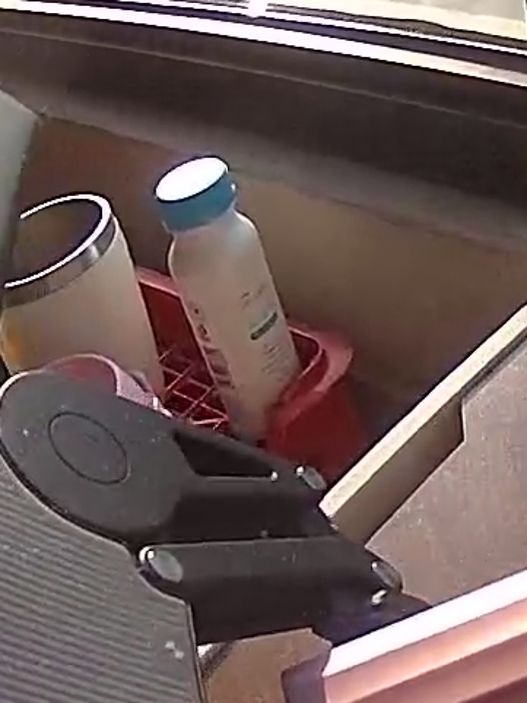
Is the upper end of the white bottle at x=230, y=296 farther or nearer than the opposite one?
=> Nearer
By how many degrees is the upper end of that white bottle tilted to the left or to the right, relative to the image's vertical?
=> To the left by 20 degrees
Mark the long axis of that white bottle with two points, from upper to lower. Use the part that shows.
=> x=186, y=160 and x=281, y=429
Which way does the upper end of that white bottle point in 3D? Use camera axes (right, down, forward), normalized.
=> x=-0.35, y=-0.84, z=-0.42
